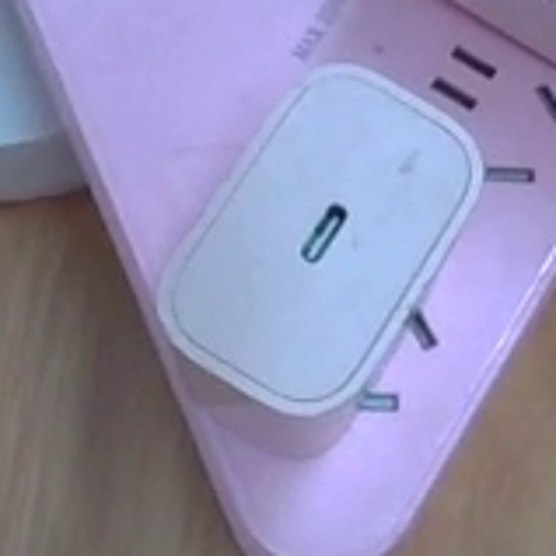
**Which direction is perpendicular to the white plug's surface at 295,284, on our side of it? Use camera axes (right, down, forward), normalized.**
[0.01, -0.27, -0.96]

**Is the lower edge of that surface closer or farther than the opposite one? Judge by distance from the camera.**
Closer

